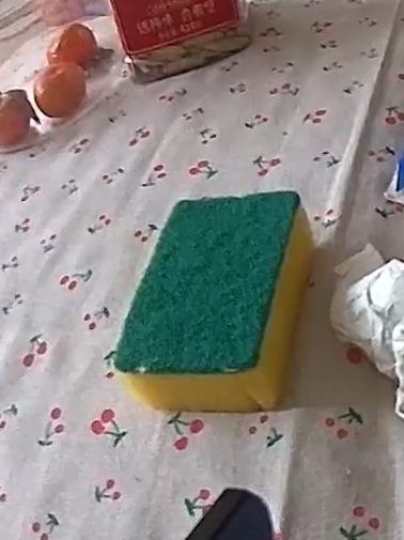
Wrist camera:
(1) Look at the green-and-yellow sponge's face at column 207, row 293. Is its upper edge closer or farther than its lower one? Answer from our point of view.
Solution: Farther.
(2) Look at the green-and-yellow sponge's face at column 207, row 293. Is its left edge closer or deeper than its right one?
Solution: Deeper.
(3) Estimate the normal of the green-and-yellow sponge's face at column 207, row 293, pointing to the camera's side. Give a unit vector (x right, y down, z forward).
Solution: (-0.35, -0.67, -0.66)
